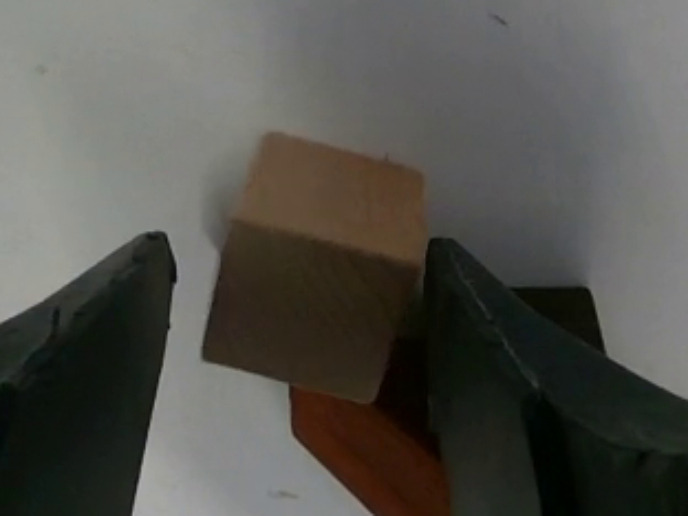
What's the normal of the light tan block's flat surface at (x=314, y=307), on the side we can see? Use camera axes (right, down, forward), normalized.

x=-0.10, y=0.51, z=-0.86

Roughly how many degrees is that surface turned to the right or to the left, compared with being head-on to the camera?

To the left by 9 degrees.

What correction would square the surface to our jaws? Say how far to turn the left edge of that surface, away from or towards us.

Turn it towards us by 6 degrees.

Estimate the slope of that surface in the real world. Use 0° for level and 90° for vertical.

4 degrees.

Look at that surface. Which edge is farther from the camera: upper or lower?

The lower edge.

